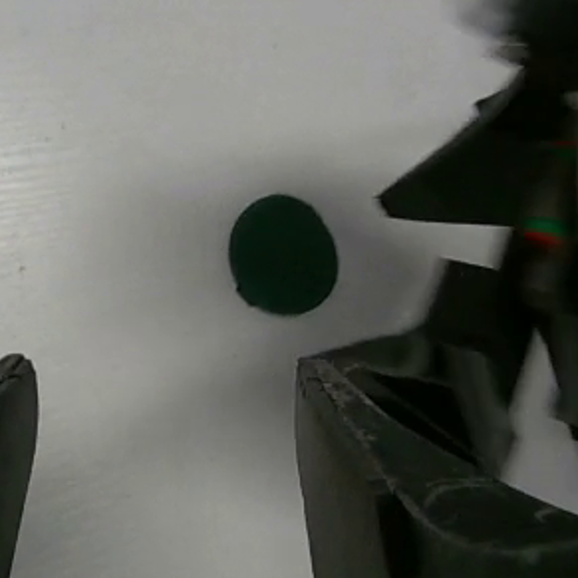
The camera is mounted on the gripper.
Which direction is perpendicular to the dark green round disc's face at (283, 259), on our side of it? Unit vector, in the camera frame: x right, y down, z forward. (0.52, -0.10, -0.85)
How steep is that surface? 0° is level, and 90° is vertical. 2 degrees.
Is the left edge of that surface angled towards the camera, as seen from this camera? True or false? True.
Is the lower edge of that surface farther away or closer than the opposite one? Closer.
